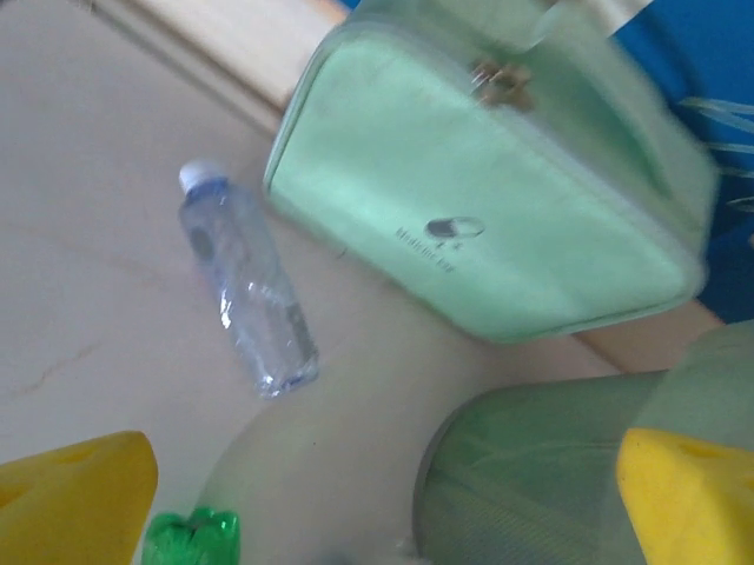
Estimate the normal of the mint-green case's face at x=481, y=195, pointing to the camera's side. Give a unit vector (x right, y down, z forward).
(-0.40, 0.83, -0.39)

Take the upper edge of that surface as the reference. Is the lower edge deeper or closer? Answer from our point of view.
Deeper

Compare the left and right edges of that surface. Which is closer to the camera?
Right

